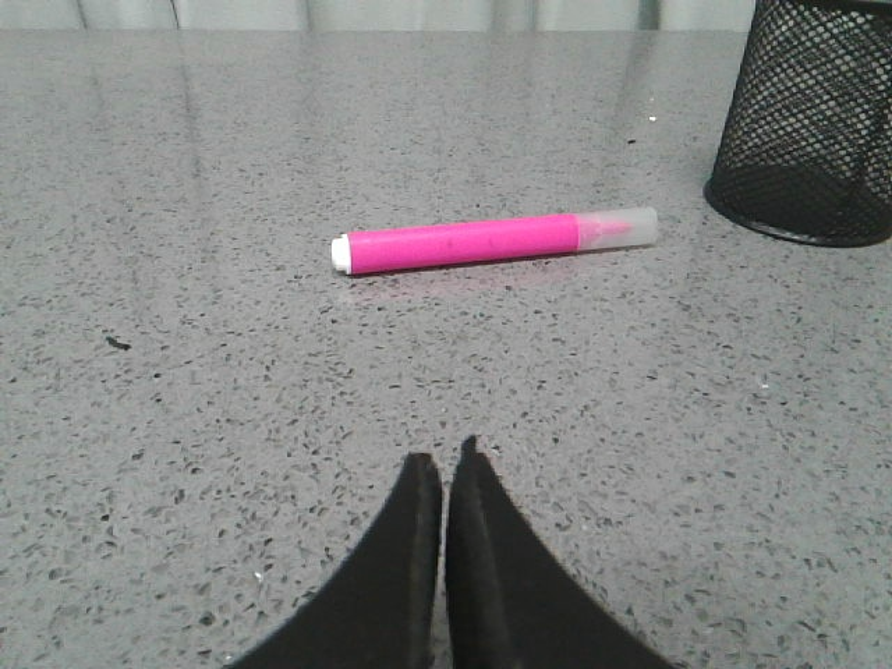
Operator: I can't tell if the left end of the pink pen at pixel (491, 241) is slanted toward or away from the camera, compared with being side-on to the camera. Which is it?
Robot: toward
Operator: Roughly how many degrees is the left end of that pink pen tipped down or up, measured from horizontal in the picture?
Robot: down by 6°
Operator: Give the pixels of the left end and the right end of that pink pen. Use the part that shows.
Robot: (331, 257) and (657, 224)
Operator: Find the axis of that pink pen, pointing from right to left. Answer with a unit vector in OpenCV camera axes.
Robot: (-0.96, 0.13, -0.23)
